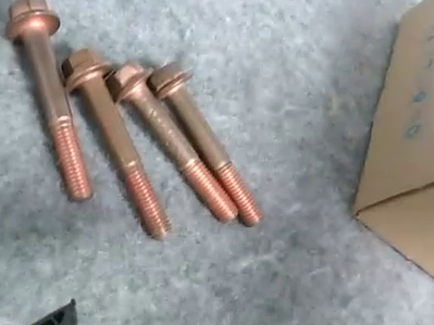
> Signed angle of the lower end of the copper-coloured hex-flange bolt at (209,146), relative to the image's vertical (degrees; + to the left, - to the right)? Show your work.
Ends: lower (259,222); upper (159,68)
Result: -33
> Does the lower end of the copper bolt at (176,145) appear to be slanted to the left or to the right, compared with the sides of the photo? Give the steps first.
Ends: lower (232,219); upper (118,68)
Result: to the right
